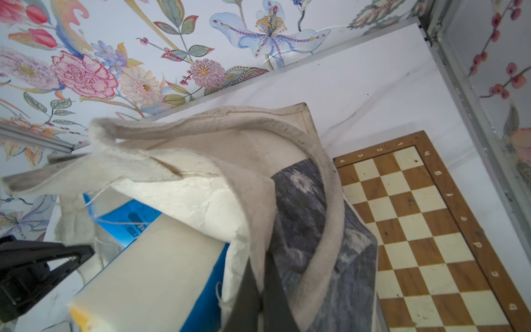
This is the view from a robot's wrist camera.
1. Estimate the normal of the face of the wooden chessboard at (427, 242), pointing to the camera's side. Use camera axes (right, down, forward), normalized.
(-0.37, -0.28, -0.89)
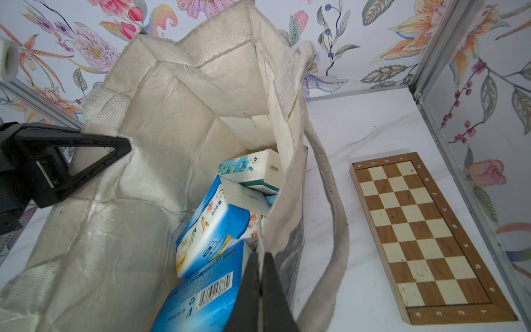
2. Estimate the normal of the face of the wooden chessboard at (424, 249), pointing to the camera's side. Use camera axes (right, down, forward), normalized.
(-0.21, -0.49, -0.85)
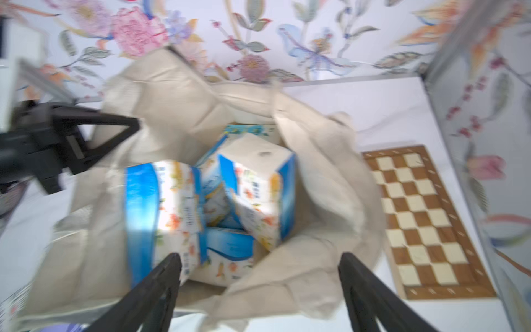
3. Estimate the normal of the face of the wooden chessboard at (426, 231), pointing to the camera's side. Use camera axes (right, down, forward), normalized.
(-0.15, -0.40, -0.90)
